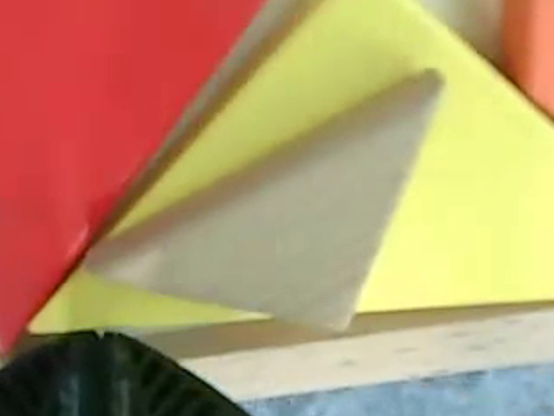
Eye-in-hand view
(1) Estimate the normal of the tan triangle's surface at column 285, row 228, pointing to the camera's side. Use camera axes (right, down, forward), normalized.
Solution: (0.12, 0.45, -0.88)
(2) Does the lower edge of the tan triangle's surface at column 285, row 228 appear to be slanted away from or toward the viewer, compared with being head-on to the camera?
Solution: Away
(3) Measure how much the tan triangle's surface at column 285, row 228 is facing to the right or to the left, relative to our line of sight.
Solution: Right by 8°
